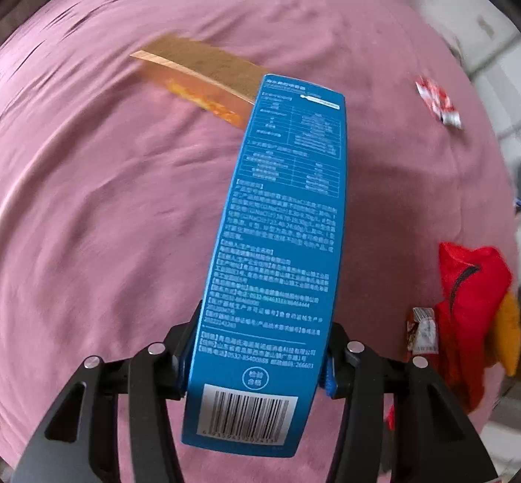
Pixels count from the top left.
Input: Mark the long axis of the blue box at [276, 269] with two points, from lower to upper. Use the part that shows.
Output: [233, 456] and [306, 78]
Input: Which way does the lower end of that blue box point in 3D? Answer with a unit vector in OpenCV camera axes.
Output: x=-0.20, y=0.95, z=-0.25
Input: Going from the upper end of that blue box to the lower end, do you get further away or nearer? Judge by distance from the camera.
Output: nearer
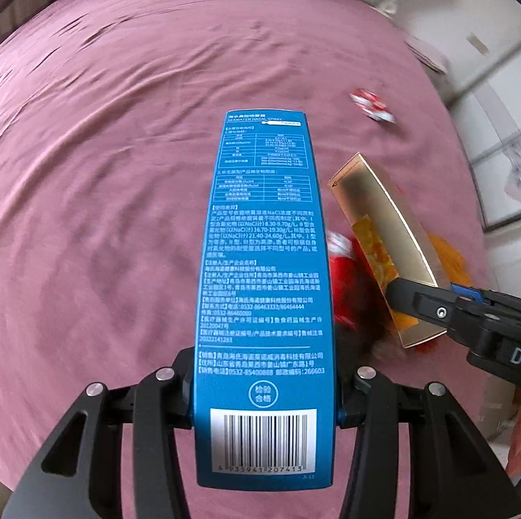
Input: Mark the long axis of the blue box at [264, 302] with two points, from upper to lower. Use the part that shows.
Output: [261, 109] and [267, 493]
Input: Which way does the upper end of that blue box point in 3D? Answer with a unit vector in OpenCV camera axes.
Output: x=-0.01, y=-0.92, z=0.40
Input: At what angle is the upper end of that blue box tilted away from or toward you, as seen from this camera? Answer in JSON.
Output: {"direction": "away", "degrees": 27}
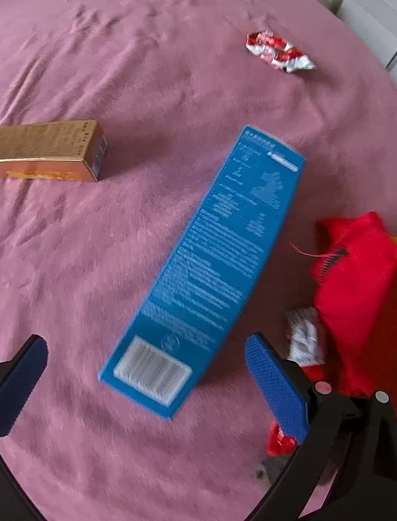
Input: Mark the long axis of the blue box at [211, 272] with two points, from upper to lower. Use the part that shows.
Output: [272, 136] and [134, 402]
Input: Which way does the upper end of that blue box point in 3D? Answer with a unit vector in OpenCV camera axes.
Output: x=0.46, y=-0.87, z=0.19
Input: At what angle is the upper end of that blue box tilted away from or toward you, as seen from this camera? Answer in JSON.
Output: {"direction": "away", "degrees": 15}
